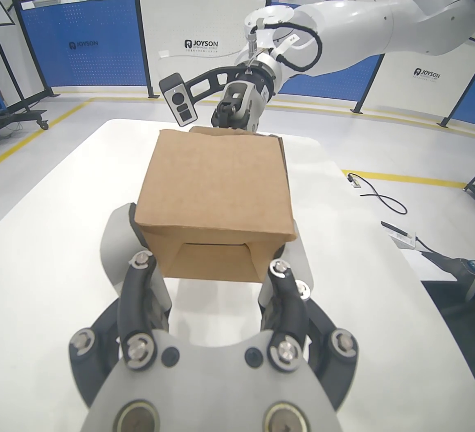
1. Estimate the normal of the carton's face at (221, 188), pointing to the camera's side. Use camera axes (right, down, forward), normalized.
x=0.10, y=-0.60, z=-0.80
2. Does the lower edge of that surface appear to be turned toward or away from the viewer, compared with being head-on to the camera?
Toward the viewer
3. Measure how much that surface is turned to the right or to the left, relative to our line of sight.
3° to the right
